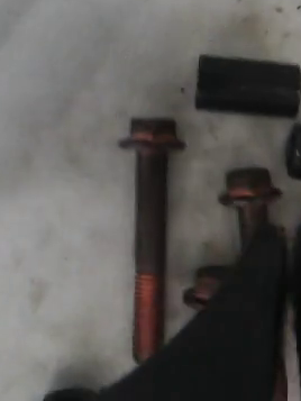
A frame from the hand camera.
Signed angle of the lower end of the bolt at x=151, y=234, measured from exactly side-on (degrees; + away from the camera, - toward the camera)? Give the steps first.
Ends: lower x=147, y=361; upper x=155, y=119
Axis, upper to lower (right, down, forward): (-0.01, 0.99, 0.15)
Result: 12
